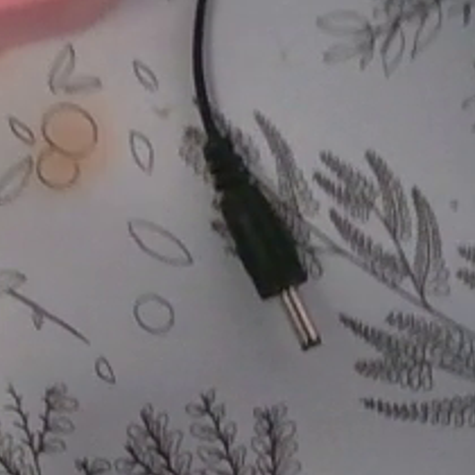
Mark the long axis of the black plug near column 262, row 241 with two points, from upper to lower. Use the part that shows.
column 209, row 135 and column 315, row 346
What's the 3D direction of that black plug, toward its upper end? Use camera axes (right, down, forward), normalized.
x=-0.45, y=-0.89, z=0.00
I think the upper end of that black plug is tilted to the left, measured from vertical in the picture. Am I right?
yes
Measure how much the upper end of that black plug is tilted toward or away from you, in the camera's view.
1 degree toward
